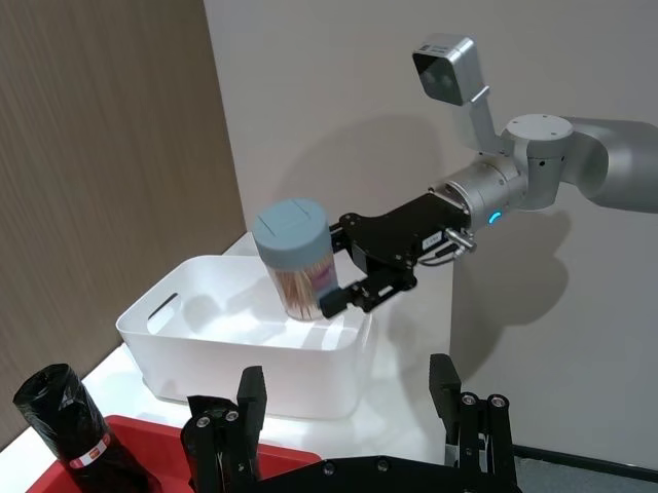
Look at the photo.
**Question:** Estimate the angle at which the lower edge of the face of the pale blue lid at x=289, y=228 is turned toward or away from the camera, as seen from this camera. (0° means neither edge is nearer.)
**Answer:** toward the camera by 46°

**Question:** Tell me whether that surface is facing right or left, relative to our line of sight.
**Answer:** left

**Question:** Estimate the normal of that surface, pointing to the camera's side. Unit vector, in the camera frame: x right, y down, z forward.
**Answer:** x=-0.15, y=-0.67, z=-0.73

